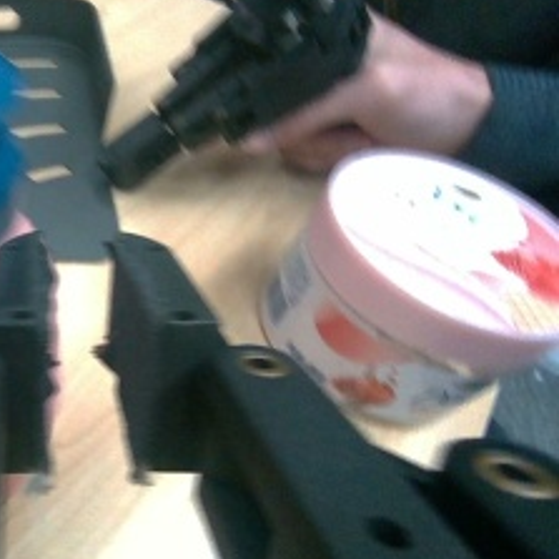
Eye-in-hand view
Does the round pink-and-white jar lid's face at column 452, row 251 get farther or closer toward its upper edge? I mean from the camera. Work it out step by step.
Normal (right, down, forward): (0.40, -0.63, -0.66)
Result: farther
